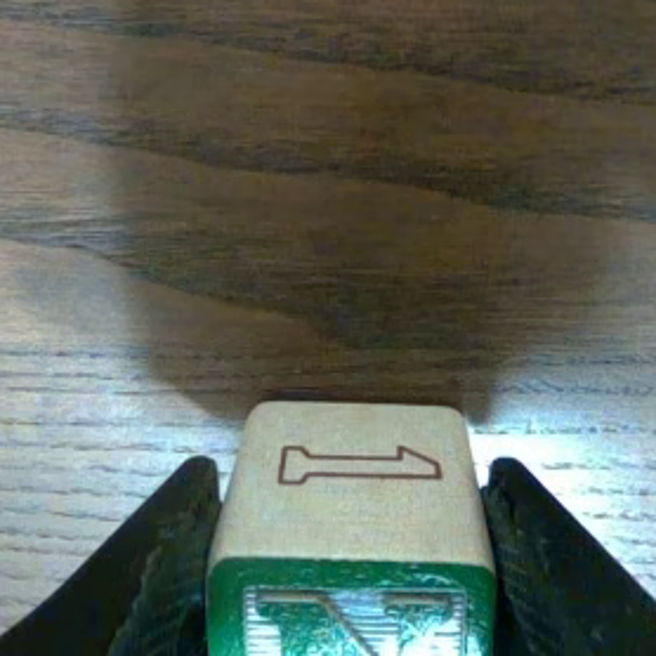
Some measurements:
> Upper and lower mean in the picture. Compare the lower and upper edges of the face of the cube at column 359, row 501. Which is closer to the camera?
lower
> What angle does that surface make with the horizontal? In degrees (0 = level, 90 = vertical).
87°
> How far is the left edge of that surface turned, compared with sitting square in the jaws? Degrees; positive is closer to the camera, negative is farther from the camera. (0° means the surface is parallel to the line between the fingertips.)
-1
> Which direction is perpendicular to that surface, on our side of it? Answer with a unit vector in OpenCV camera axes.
[-0.01, -0.89, -0.45]
